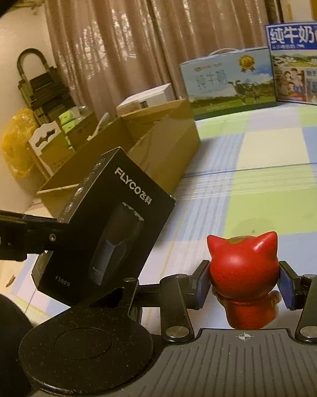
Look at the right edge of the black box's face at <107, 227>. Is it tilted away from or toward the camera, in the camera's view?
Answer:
Away from the camera
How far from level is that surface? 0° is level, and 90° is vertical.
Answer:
74 degrees
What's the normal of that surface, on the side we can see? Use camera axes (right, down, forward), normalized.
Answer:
x=0.50, y=-0.04, z=-0.87
